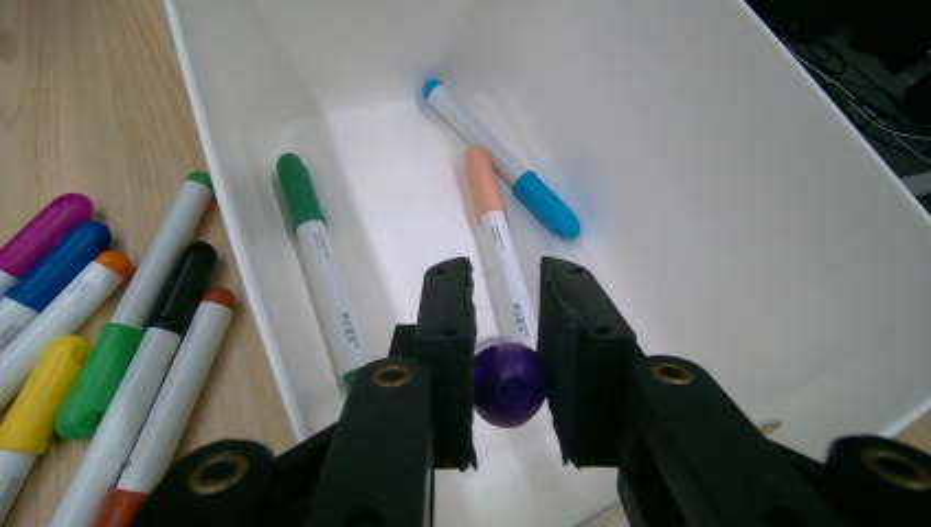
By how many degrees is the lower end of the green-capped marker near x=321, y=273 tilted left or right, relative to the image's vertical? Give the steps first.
Ends: lower x=357, y=389; upper x=285, y=154
Result: 17 deg right
